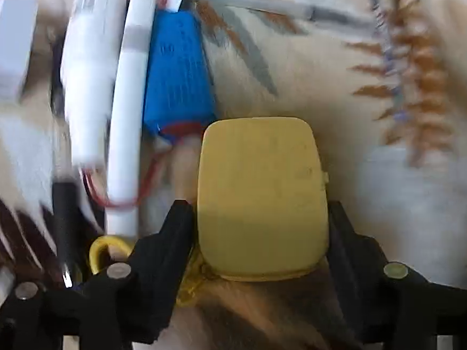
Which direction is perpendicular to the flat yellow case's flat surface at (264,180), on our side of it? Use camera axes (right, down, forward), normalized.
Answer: (0.11, -0.41, -0.90)
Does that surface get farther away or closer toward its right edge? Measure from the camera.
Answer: farther away
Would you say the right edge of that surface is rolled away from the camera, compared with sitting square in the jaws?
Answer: yep
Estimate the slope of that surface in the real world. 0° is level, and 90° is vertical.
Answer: 8°
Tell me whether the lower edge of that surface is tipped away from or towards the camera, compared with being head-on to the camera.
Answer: towards
